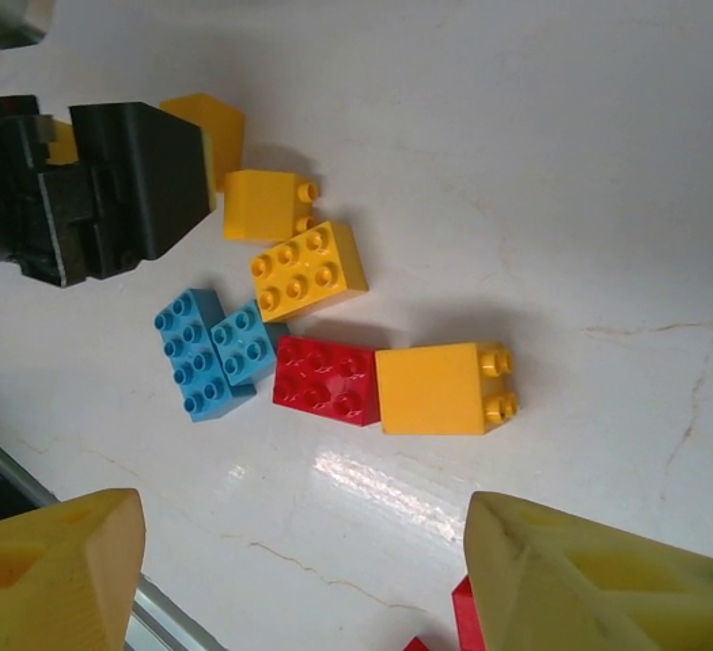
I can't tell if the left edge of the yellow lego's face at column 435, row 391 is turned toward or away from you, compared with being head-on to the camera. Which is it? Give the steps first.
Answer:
Normal (right, down, forward): (-0.48, -0.02, -0.87)
Result: away from me
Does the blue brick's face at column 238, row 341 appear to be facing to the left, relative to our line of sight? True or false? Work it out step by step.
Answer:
Normal (right, down, forward): (-0.48, -0.01, -0.88)
Result: true
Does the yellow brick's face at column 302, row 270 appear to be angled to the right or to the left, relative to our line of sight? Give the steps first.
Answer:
Normal (right, down, forward): (-0.47, -0.01, -0.88)
Result: to the left
